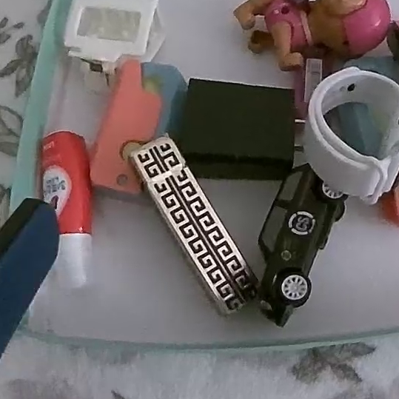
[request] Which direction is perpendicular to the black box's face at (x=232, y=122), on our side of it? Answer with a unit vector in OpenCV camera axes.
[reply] (-0.02, -0.25, -0.97)
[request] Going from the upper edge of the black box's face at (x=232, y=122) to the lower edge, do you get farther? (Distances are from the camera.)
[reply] No.
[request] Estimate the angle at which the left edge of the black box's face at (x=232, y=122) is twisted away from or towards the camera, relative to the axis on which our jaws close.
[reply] Towards the camera by 4 degrees.
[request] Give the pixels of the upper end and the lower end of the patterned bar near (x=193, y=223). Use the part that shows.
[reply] (x=143, y=141) and (x=247, y=304)
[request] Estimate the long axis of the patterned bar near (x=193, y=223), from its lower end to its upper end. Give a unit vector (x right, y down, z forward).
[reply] (-0.53, -0.85, 0.03)
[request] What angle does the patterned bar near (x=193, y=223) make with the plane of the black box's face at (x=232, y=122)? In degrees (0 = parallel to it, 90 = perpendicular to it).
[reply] 11 degrees.
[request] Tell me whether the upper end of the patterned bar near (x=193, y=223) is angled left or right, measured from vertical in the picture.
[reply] Left.
